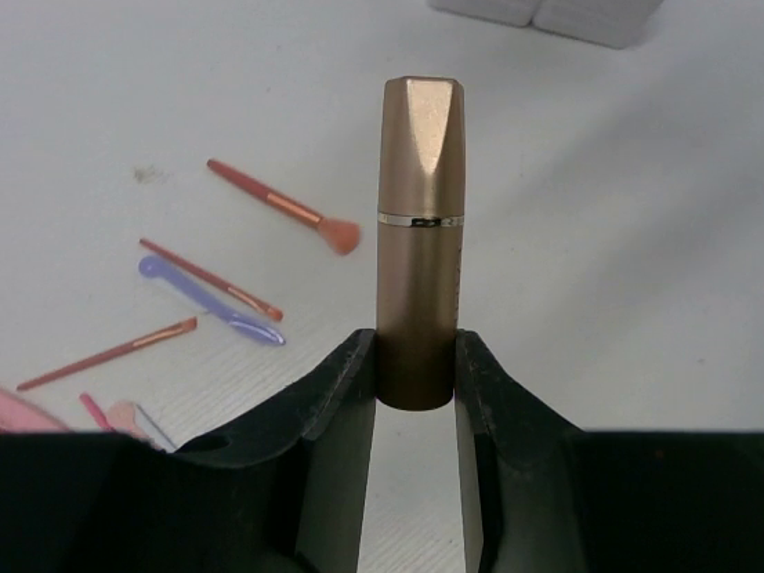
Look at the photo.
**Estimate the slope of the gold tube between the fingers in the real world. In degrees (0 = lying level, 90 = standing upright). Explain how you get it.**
Ends: lower column 414, row 409; upper column 425, row 78
Axis, upper to lower (right, down, forward): (-0.02, 0.96, 0.26)
Up: (0.09, -0.28, -0.96)
Result: 31°

